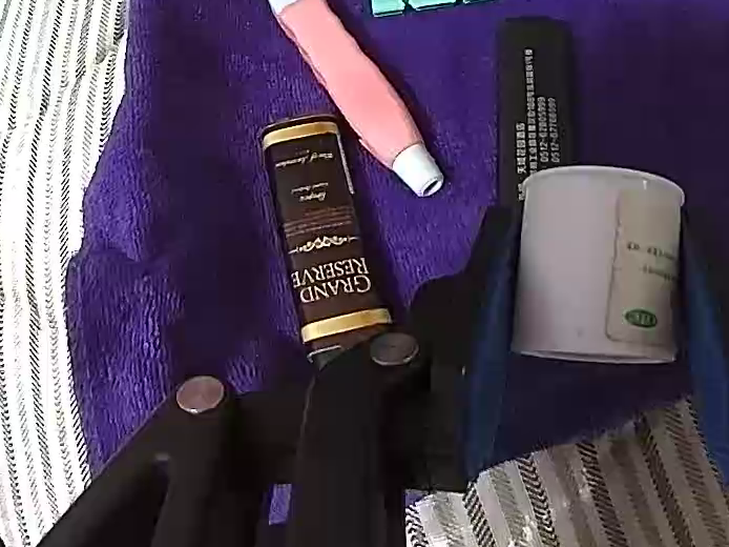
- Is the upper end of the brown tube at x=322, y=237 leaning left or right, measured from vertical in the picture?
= left
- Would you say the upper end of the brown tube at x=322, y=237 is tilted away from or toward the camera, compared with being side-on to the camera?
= away
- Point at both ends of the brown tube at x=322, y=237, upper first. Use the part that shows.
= x=299, y=118 and x=351, y=354
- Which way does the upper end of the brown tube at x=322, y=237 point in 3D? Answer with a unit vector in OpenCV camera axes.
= [-0.23, -0.92, 0.33]
